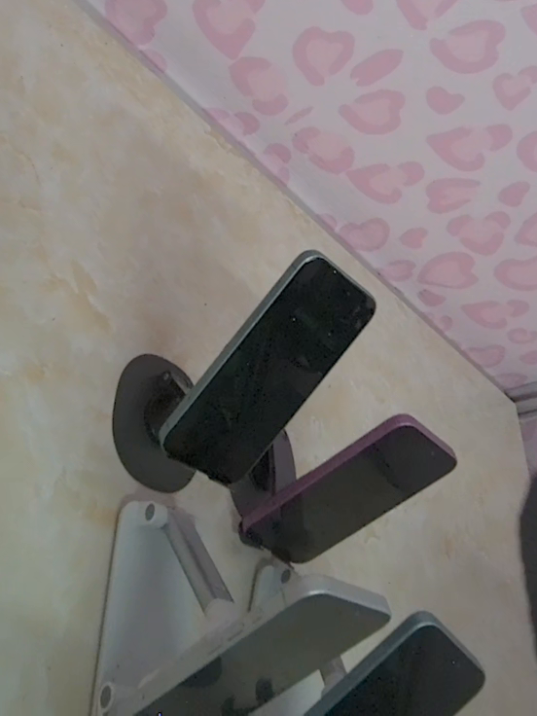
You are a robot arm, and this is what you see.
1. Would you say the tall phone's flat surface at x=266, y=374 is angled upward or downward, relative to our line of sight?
downward
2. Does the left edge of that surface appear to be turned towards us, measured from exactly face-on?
yes
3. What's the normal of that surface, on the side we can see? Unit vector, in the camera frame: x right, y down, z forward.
x=0.38, y=0.58, z=-0.72
